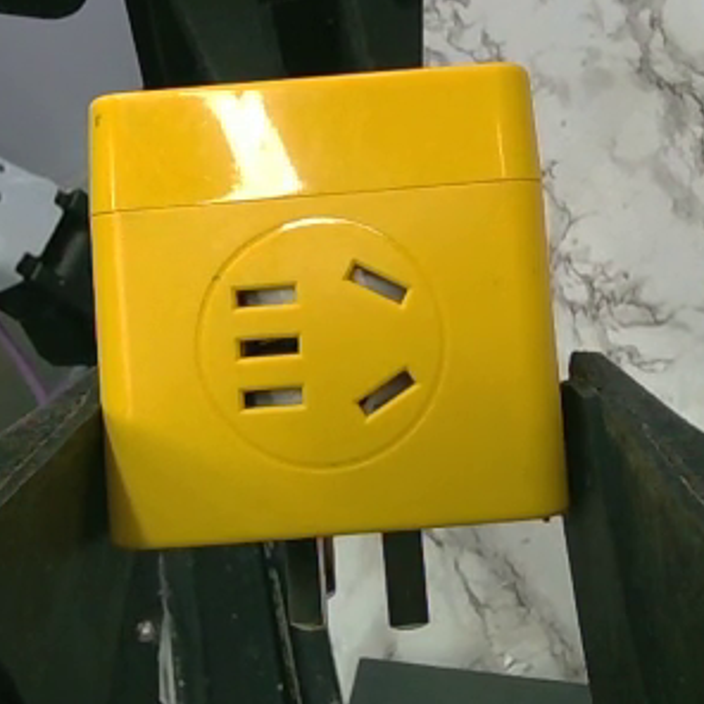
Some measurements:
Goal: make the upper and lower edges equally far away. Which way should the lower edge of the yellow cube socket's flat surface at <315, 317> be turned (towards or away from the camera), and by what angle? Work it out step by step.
Normal (right, down, forward): x=-0.04, y=-0.04, z=-1.00
Result: turn it away from the camera by 4°
